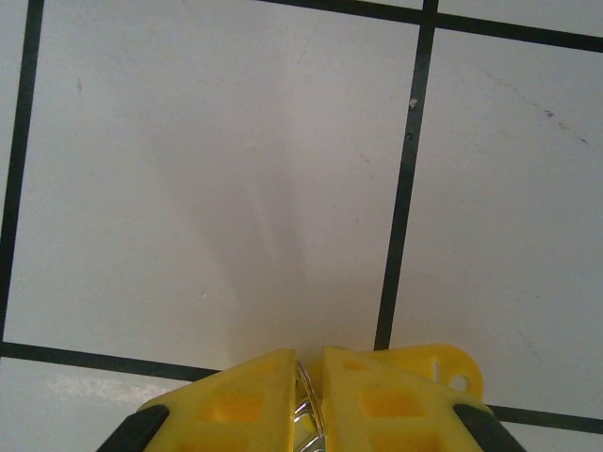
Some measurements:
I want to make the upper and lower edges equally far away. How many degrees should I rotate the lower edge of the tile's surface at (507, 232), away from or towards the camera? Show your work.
Normal (right, down, forward): [0.02, 0.01, -1.00]
Result: Turn it towards the camera by 2 deg.
